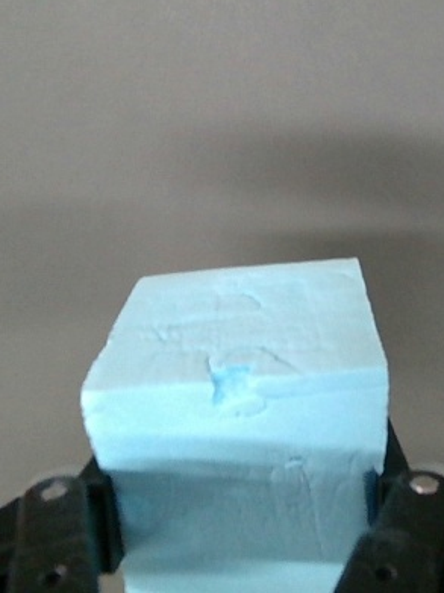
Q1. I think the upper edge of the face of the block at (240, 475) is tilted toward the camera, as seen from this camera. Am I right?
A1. yes

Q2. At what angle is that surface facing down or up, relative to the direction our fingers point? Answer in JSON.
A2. {"direction": "down", "degrees": 13}

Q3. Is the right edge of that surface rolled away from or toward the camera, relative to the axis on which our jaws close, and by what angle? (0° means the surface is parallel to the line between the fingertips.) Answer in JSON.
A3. {"direction": "away", "degrees": 1}

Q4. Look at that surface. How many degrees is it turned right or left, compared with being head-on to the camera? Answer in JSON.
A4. {"direction": "left", "degrees": 5}

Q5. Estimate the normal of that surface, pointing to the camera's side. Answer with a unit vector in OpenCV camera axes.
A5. (-0.10, 0.41, -0.91)

